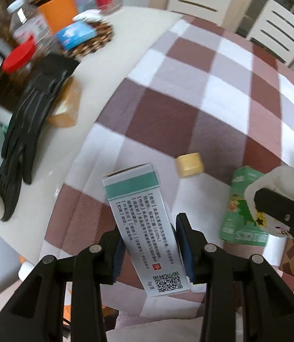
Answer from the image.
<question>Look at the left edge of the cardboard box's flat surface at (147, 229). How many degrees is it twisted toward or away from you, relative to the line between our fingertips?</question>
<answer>away by 5°</answer>
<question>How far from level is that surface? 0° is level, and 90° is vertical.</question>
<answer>12°</answer>
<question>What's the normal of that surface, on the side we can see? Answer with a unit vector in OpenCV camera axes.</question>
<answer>x=-0.11, y=0.00, z=-0.99</answer>
